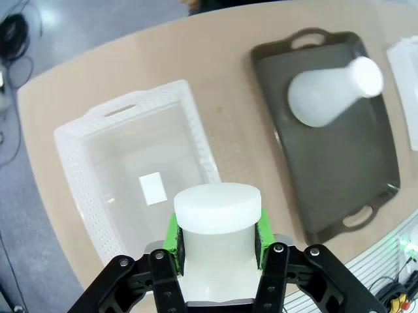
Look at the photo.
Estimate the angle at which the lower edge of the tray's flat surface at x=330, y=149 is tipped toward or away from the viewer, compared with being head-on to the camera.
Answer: 1 degree away.
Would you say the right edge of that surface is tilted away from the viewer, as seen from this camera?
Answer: Yes.
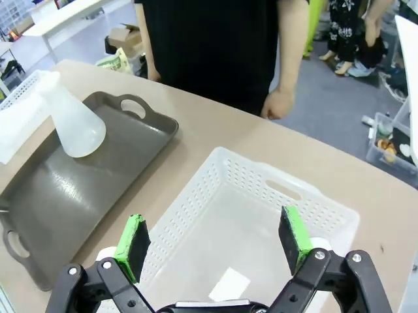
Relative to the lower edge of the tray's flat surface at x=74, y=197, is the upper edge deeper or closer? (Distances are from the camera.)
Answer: Deeper.
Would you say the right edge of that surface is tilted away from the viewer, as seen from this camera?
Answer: No.
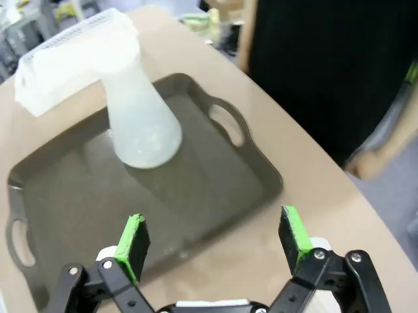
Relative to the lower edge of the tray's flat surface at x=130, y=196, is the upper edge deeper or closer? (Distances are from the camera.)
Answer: Deeper.
